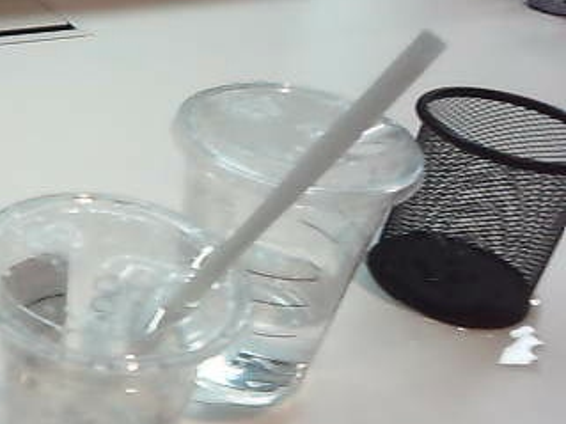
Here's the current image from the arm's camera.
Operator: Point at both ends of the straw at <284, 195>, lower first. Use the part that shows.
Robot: <148, 336> and <437, 36>
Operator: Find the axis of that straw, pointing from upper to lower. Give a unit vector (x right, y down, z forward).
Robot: (-0.65, 0.71, 0.28)
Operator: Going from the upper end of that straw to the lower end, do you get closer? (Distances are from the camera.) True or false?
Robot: false
